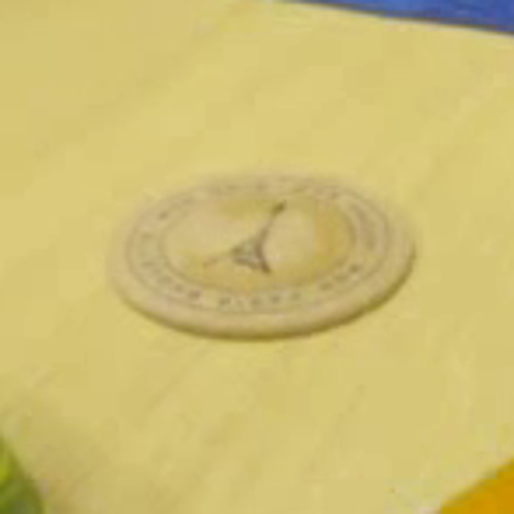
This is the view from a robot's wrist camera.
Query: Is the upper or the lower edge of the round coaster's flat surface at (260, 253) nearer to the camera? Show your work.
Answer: Normal (right, down, forward): (-0.14, -0.82, -0.56)
Result: lower
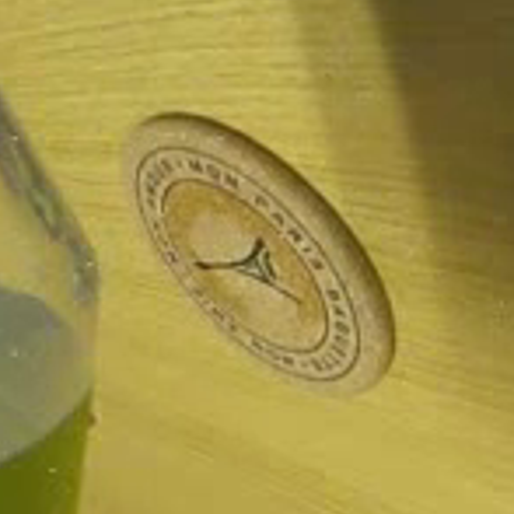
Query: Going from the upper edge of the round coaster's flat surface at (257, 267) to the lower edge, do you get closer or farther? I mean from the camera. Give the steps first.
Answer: Normal (right, down, forward): (-0.64, 0.61, -0.47)
Result: farther
